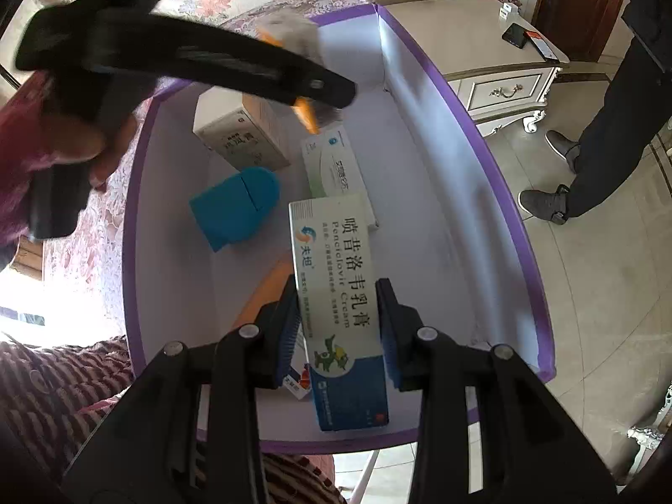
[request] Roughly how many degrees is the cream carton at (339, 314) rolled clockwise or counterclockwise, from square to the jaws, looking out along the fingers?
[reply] CCW by 7 deg
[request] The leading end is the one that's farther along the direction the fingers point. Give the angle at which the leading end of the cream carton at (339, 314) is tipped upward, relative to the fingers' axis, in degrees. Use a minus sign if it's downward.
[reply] 63
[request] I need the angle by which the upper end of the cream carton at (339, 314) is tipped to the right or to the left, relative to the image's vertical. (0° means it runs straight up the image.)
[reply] Left by 6 deg
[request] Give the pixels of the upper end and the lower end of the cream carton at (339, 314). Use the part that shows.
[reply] (326, 197) and (352, 429)
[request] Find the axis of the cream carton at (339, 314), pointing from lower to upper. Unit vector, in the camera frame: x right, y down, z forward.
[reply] [-0.10, -0.99, 0.09]
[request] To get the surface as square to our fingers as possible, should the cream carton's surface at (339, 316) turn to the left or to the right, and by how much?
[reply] Turn it right by 4 deg
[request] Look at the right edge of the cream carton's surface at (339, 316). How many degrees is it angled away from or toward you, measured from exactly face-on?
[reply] Toward by 3 deg
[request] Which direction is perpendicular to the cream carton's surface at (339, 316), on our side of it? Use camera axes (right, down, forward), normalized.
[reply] [-0.07, -0.08, -0.99]
